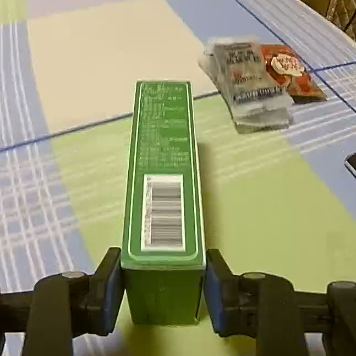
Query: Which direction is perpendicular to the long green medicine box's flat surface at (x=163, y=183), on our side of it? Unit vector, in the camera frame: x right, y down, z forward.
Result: (0.01, -0.67, -0.74)
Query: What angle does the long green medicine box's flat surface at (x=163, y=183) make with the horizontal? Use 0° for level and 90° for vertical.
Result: 4 degrees
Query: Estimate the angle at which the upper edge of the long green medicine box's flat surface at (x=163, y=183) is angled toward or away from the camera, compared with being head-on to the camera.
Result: 41 degrees away
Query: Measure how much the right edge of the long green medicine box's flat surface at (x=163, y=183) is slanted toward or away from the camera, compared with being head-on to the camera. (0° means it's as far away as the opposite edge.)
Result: 1 degree toward
